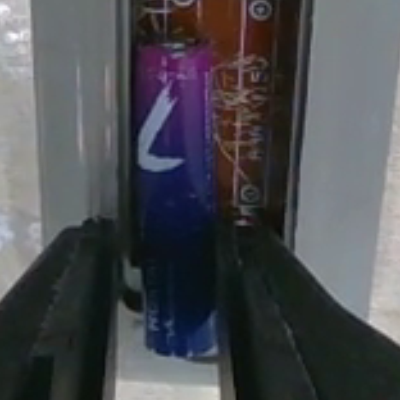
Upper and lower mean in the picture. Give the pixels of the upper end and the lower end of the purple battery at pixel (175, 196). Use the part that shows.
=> (172, 44) and (179, 355)
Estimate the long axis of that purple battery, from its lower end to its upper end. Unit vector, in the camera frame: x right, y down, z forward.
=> (-0.02, -0.92, -0.40)
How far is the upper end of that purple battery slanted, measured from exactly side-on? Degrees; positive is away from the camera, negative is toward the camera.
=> -24
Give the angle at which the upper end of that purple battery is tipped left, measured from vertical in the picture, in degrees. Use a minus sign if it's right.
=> 1
